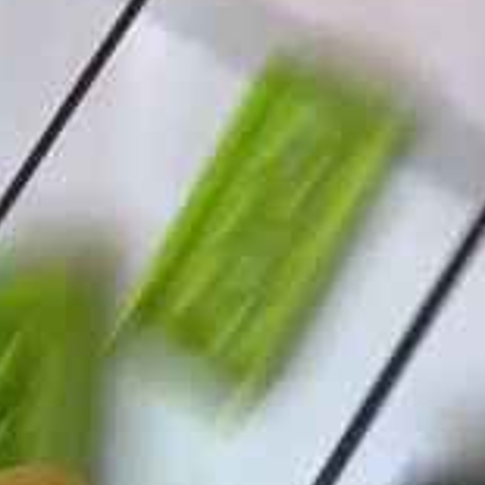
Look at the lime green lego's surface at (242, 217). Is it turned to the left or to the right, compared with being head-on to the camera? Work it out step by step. Normal (right, down, forward): [-0.33, -0.17, -0.93]
Result: to the left
